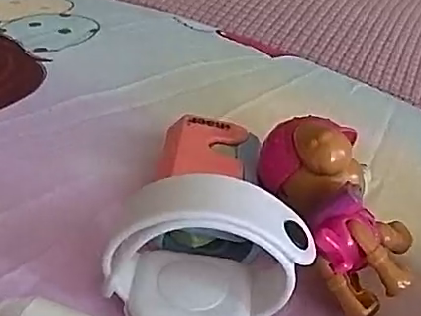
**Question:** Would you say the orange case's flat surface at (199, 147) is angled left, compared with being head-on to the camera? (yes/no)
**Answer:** No.

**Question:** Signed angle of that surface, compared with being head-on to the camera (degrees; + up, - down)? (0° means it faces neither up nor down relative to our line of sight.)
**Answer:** 57

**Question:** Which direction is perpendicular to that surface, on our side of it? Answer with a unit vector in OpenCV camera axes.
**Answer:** x=0.22, y=-0.81, z=-0.55

